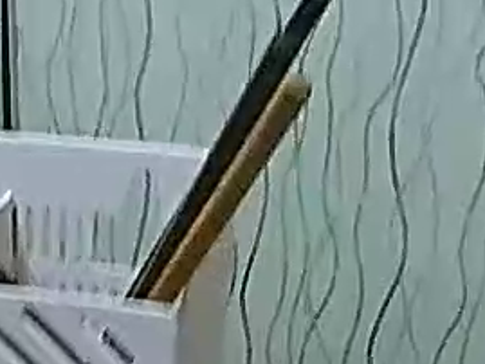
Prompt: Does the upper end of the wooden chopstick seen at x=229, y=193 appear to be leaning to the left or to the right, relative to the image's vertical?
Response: Right

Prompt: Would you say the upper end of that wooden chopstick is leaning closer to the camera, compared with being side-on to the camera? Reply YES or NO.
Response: YES

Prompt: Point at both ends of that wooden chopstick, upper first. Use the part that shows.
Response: x=302, y=80 and x=156, y=307

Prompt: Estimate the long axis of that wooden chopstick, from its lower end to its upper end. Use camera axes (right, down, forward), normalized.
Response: [0.43, -0.66, -0.61]

